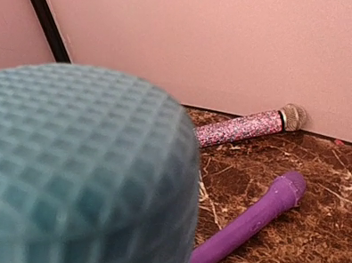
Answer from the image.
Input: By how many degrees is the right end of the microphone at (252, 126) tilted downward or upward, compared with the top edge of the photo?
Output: 13° upward
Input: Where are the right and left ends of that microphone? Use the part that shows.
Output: (307, 114) and (197, 138)
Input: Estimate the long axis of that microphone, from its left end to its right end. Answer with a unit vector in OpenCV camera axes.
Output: x=0.98, y=-0.21, z=0.01
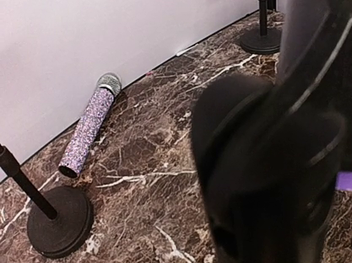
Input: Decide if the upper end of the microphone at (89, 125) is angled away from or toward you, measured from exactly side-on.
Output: Away from me
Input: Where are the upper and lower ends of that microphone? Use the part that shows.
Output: (114, 75) and (67, 176)
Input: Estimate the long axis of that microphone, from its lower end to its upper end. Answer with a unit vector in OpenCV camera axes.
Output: x=0.16, y=-0.73, z=0.67
